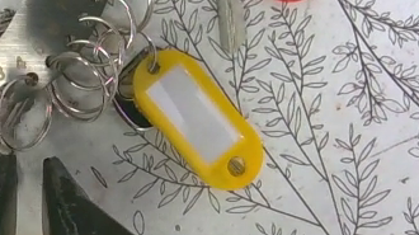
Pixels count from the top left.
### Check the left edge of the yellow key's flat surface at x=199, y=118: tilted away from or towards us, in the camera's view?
Towards us

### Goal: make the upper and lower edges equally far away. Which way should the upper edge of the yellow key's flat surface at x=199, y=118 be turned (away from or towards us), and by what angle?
Turn it 5° towards us

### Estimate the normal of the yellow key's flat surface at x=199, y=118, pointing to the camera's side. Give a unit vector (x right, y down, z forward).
x=0.34, y=-0.09, z=-0.94

